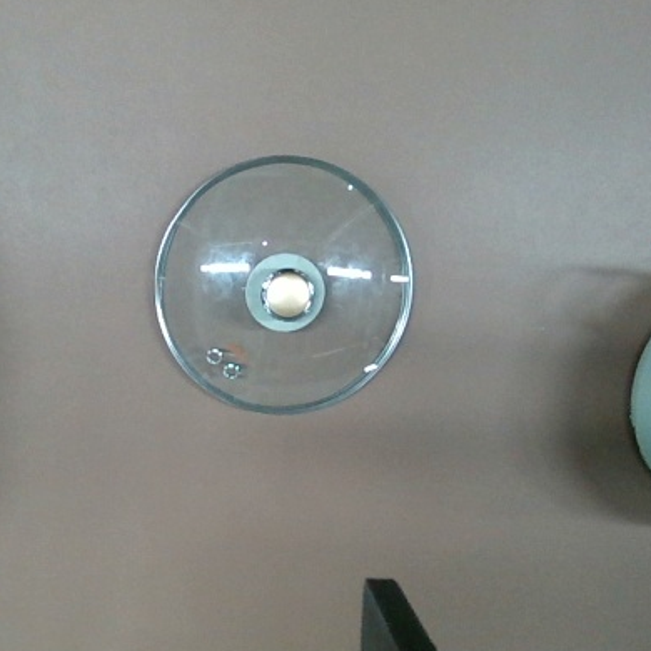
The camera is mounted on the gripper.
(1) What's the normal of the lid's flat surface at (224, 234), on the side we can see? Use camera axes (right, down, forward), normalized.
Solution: (0.16, 0.12, -0.98)
